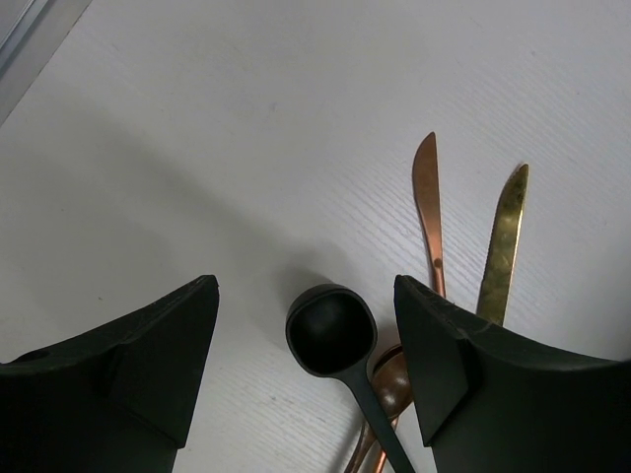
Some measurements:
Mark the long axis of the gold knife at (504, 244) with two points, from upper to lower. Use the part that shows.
(519, 163) and (489, 322)

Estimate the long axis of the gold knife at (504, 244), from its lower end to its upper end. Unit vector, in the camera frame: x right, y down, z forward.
(0.16, -0.99, -0.05)

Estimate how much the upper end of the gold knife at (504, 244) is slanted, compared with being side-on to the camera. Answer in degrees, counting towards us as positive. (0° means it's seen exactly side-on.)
0

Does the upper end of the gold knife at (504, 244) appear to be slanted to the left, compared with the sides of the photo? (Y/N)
N

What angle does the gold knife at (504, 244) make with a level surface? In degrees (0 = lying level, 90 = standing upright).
0°.

